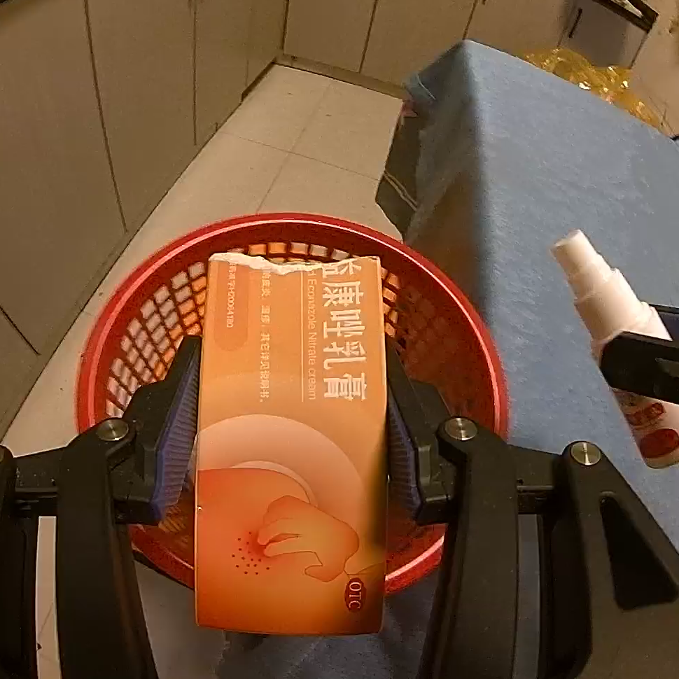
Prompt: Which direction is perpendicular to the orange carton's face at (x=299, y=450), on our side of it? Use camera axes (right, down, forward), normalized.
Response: (0.01, -0.22, -0.98)

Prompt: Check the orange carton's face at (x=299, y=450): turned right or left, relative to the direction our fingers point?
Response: Left.

